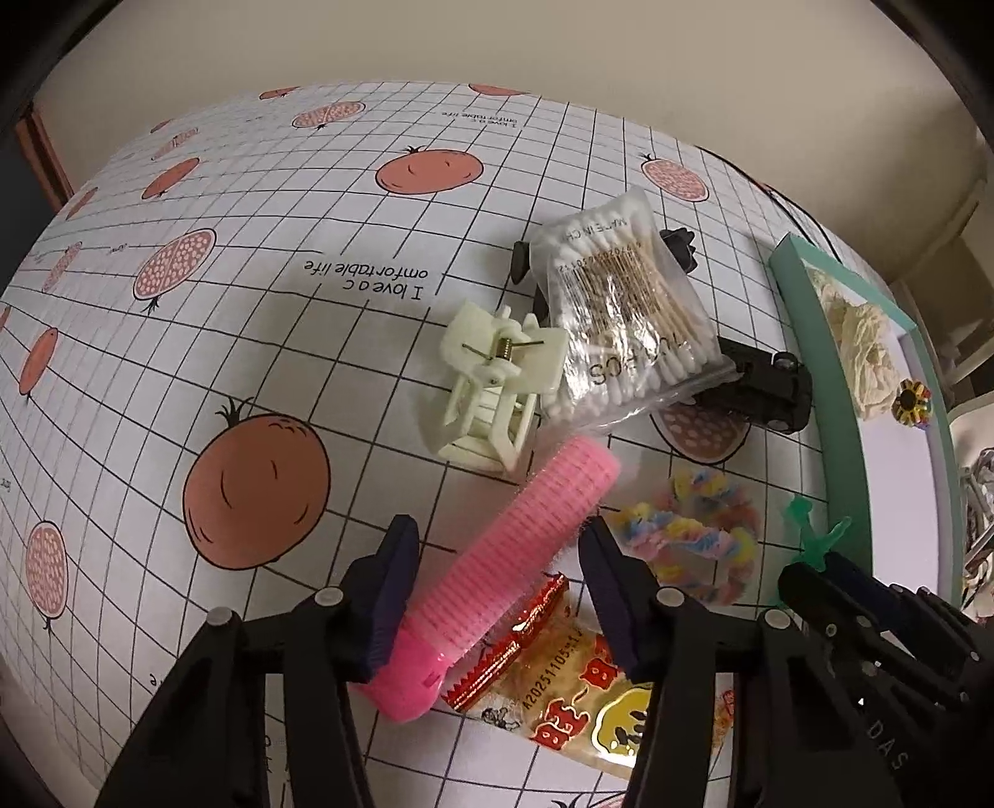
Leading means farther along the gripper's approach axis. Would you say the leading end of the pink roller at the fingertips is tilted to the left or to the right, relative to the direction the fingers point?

To the right

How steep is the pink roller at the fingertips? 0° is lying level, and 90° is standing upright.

2°

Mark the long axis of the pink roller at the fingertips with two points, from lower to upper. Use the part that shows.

372,703 and 601,445

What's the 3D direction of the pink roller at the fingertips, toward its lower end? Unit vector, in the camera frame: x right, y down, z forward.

(-0.65, 0.64, -0.41)

